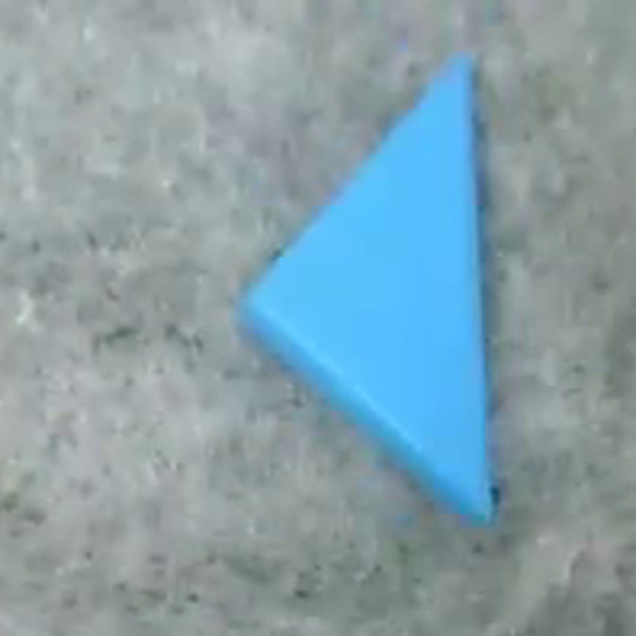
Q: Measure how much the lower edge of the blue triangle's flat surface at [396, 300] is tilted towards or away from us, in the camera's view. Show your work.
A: Normal (right, down, forward): [0.15, -0.27, -0.95]
Result: Towards by 17 degrees
